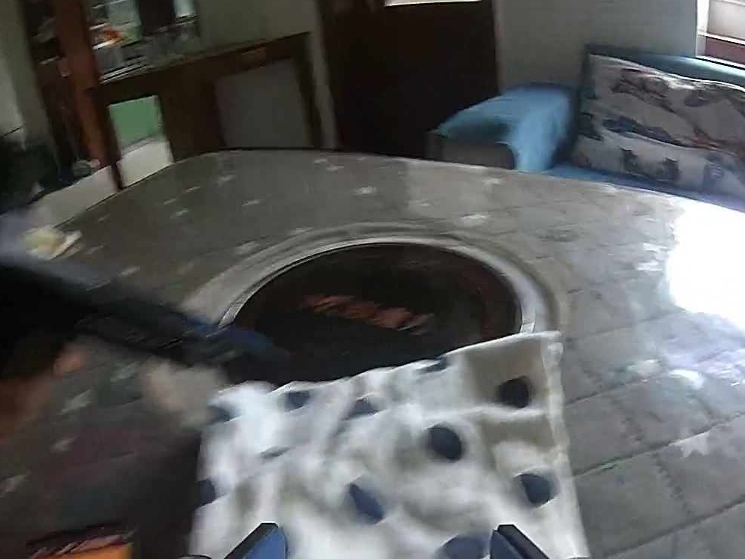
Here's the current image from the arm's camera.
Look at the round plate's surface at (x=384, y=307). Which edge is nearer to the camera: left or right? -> the right edge
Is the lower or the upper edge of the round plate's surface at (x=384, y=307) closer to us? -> the lower edge
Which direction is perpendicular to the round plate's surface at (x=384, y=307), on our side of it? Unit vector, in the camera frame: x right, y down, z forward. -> (-0.10, -0.88, -0.47)
